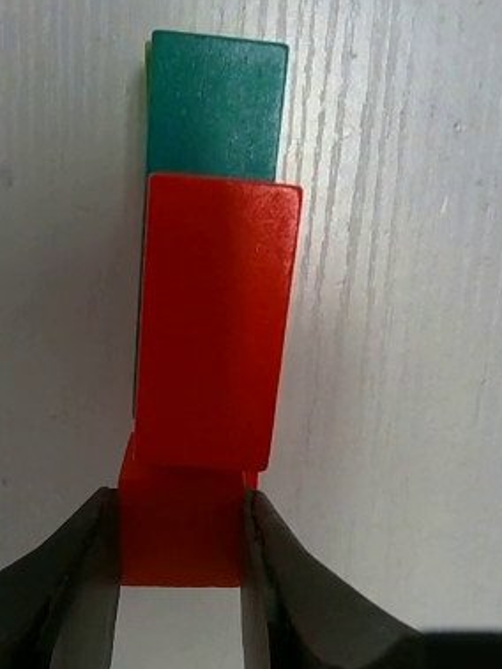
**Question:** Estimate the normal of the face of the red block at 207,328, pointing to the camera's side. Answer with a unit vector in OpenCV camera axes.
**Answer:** x=0.05, y=0.25, z=-0.97

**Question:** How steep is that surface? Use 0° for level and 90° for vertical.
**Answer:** 3 deg

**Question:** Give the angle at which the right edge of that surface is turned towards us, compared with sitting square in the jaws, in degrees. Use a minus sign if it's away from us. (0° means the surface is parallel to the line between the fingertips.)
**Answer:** 0

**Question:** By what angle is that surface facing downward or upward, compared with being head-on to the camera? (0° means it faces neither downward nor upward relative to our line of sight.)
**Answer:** downward by 14 deg

